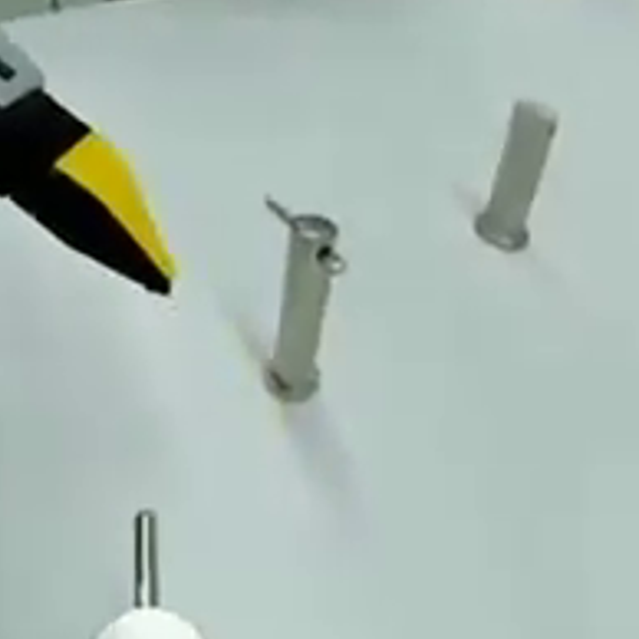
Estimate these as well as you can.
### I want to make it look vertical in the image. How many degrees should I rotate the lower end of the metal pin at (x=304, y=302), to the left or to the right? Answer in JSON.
{"turn": "right", "degrees": 9}

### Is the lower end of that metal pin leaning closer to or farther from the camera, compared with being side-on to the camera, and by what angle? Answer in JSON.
{"direction": "farther", "degrees": 42}

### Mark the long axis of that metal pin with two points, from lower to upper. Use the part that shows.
(x=287, y=398) and (x=318, y=206)

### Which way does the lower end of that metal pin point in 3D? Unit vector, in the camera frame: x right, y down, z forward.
x=-0.14, y=0.73, z=0.67

